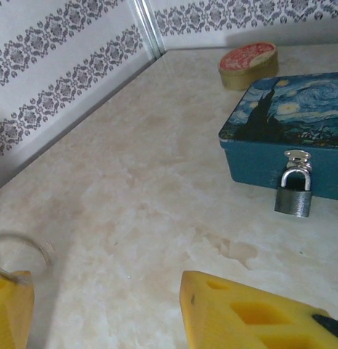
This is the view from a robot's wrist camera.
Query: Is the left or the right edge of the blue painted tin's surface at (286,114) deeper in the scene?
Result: The left edge
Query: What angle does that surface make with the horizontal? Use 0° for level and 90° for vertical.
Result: 1°
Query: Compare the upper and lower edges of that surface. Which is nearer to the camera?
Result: The lower edge
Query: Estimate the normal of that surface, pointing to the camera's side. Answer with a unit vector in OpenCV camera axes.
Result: [-0.32, -0.69, -0.65]
